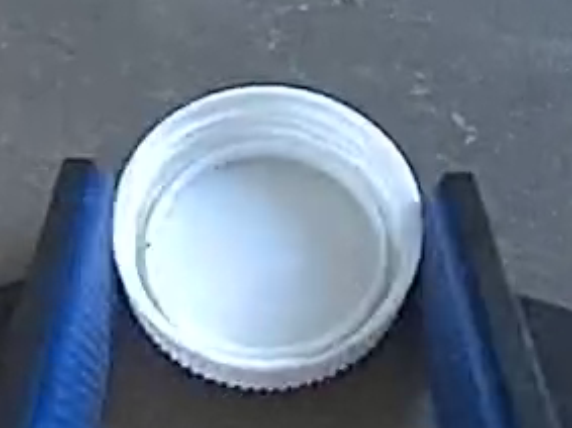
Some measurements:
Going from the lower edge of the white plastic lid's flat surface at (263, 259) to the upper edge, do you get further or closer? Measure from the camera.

further

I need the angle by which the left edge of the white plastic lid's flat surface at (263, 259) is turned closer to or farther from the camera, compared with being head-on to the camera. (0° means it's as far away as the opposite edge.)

farther by 1°

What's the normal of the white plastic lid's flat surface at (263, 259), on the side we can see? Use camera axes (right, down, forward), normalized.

[0.01, -0.36, -0.93]

